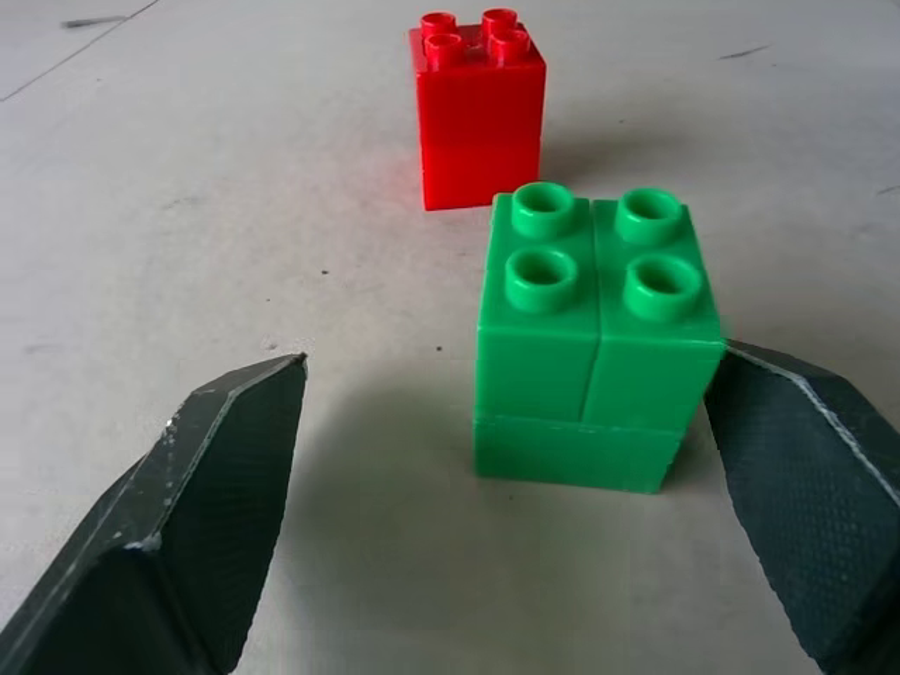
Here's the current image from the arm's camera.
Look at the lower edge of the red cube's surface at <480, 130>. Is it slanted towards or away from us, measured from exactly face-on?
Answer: away
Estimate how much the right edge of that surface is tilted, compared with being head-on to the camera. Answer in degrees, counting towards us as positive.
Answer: -12
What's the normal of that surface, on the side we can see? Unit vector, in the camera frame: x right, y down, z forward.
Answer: x=0.15, y=0.64, z=-0.76
